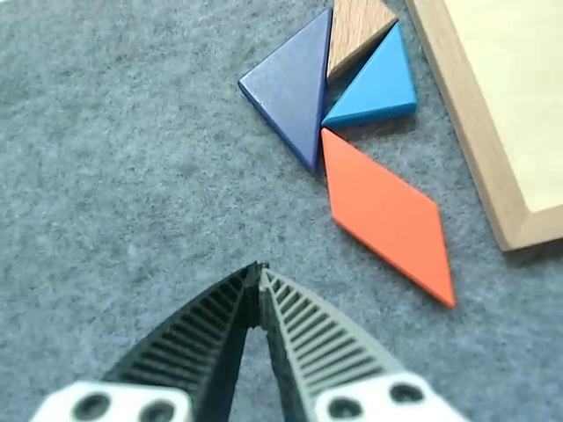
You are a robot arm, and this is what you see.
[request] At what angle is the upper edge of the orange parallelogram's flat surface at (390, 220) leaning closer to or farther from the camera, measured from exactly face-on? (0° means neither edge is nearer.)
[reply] farther from the camera by 8 degrees
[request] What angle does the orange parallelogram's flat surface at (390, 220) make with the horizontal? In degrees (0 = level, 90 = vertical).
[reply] 0 degrees
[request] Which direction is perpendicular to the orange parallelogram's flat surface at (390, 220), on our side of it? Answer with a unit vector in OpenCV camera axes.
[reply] [-0.22, -0.16, -0.96]
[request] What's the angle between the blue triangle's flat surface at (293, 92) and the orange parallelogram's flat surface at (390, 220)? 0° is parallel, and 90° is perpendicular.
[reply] 1 degree
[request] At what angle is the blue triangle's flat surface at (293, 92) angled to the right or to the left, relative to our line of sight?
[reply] to the left by 11 degrees
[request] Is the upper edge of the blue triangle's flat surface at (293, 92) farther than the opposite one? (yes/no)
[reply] yes
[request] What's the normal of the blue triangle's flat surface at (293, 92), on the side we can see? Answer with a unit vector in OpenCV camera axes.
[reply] [-0.20, -0.16, -0.97]
